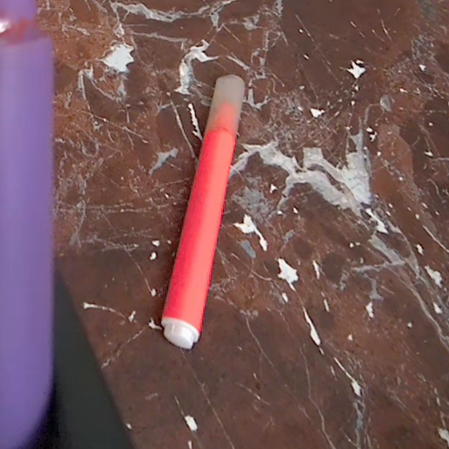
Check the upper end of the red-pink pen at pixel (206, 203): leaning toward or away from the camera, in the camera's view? away from the camera
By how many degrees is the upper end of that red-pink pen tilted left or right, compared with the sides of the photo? 12 deg right
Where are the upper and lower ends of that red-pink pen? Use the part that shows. (234, 75) and (175, 345)
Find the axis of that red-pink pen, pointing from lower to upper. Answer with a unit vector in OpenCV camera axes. [0.23, -0.85, 0.47]
